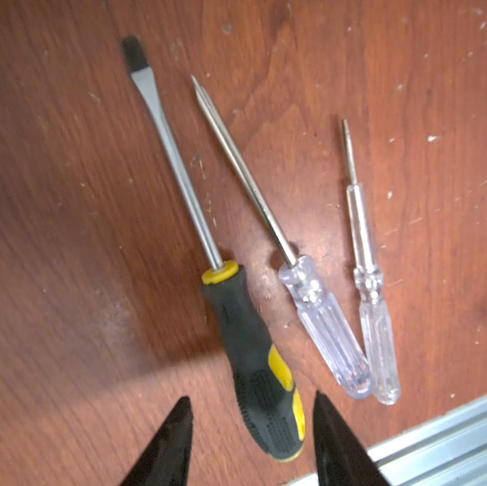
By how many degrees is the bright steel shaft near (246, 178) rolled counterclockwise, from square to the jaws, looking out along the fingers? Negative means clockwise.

30

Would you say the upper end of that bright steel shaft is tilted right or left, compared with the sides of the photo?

Left.

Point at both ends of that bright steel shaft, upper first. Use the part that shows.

(191, 76) and (294, 265)

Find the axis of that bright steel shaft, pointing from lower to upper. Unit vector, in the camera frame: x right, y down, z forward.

(-0.52, -0.81, -0.28)

